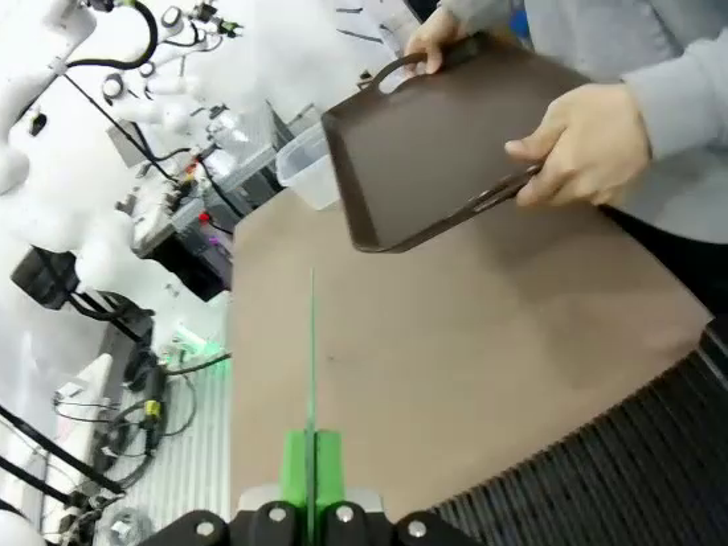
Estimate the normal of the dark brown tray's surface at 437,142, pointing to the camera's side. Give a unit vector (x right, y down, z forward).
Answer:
x=-0.49, y=-0.63, z=-0.60
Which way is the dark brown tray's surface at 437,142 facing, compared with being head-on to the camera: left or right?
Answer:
Left
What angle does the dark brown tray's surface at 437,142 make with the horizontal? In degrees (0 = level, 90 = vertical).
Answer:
5 degrees
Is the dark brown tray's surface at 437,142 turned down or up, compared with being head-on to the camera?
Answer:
Up
